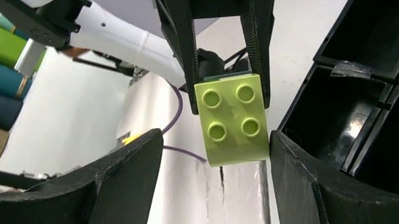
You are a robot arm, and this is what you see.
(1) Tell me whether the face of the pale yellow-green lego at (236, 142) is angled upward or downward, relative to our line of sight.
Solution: downward
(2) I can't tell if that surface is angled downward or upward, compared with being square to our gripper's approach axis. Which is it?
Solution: upward
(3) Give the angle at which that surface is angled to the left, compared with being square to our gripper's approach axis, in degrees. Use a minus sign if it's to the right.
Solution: -1
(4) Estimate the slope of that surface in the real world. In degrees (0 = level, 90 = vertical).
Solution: 59°
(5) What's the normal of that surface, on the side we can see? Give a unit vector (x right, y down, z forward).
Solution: [-0.08, 0.23, -0.97]
